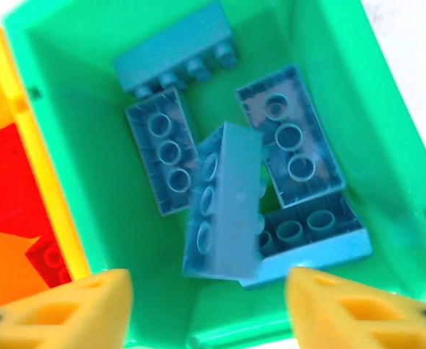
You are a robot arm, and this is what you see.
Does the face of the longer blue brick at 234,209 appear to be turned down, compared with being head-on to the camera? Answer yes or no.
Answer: No
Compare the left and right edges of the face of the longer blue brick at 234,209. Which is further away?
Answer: The right edge
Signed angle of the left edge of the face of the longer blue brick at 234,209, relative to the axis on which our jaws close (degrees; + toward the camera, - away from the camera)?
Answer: 24
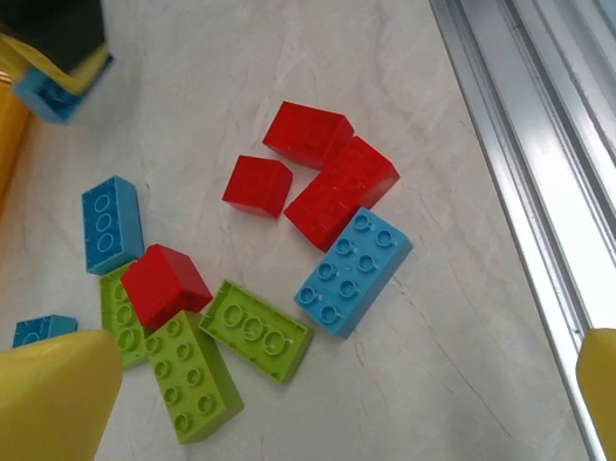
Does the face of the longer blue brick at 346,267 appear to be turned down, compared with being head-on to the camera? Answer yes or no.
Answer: No
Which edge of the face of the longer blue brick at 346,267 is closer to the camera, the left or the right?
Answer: The right edge
